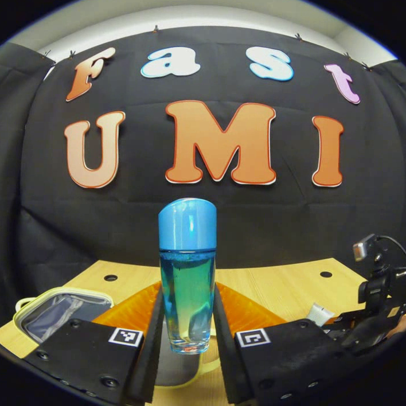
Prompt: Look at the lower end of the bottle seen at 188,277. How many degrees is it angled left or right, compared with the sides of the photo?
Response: 1° left

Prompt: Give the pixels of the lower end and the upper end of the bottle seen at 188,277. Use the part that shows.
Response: 187,354 and 190,198

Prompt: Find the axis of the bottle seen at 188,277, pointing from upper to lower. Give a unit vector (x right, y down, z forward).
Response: [-0.01, 1.00, -0.09]

